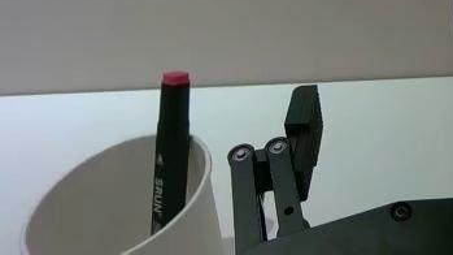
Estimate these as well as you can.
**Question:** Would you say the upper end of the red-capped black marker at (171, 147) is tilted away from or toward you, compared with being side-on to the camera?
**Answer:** Toward

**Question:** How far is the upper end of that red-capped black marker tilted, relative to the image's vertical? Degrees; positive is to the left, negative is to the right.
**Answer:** -4

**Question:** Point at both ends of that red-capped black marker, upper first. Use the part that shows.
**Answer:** (176, 72) and (165, 231)

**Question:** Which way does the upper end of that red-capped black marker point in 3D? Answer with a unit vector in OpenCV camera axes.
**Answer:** [0.01, -0.96, -0.27]

